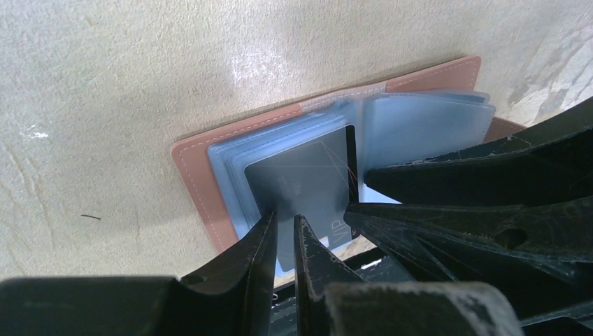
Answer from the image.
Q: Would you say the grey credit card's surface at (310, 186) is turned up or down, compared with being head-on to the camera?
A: Down
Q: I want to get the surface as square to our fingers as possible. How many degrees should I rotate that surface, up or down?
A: Turn it 16 deg down
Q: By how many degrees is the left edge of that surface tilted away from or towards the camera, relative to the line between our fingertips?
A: 22 deg towards the camera
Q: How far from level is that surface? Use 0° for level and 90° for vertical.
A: 4 deg
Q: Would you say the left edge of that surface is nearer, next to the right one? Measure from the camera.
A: Yes
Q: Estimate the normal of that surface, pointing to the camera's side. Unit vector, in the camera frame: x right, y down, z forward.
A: (0.36, 0.50, -0.79)
